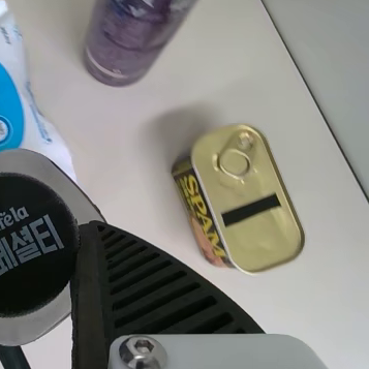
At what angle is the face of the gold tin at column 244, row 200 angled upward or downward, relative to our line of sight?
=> up by 6°
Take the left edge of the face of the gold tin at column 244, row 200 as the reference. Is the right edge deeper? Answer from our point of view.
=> yes
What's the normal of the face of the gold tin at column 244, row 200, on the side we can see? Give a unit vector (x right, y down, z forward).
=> (0.35, -0.13, -0.93)
